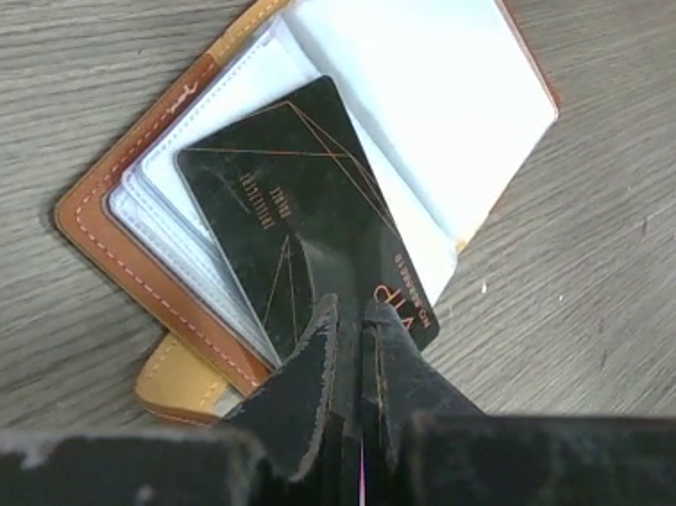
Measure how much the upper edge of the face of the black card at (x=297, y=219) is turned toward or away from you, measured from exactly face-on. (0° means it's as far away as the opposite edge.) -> 6° away from me
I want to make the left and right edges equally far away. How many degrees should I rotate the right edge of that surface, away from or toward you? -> turn it 34° toward me
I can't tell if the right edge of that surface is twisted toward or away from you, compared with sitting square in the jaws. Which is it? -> away from me
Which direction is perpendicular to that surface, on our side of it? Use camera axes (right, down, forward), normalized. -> (0.61, -0.05, -0.79)
